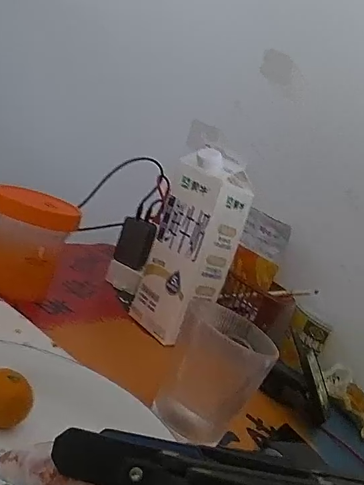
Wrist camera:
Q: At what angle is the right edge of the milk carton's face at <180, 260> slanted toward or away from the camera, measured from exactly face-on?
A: 37° toward.
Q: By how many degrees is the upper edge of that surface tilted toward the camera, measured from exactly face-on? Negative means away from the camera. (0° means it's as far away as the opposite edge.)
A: -7
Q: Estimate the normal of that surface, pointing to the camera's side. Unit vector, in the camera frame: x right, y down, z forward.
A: x=-0.59, y=-0.11, z=-0.80
